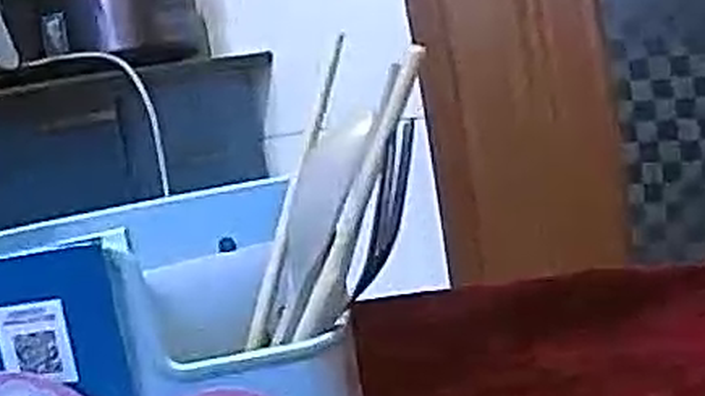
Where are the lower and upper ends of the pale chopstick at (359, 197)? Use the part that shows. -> (304, 350) and (414, 45)
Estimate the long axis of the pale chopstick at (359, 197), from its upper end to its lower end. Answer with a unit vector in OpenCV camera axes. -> x=-0.34, y=0.94, z=0.07
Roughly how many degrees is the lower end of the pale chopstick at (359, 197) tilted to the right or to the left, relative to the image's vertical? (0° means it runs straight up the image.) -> 20 degrees to the left.
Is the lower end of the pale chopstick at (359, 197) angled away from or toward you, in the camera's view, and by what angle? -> 4 degrees away from me.
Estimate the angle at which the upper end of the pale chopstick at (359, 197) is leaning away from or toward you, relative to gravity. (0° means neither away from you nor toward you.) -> 3 degrees away from me.
